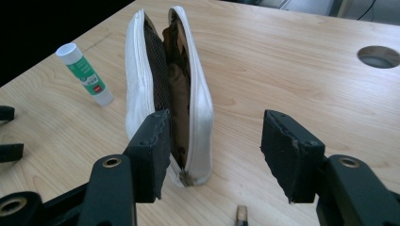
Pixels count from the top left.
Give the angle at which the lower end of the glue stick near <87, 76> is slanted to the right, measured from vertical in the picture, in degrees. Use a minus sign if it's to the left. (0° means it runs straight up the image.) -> 39
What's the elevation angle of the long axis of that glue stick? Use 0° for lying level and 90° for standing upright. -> 89 degrees
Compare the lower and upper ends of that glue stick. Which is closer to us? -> upper
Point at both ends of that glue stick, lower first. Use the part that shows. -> <109, 103> and <62, 45>
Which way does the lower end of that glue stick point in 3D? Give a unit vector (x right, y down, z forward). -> (0.19, 0.61, 0.77)
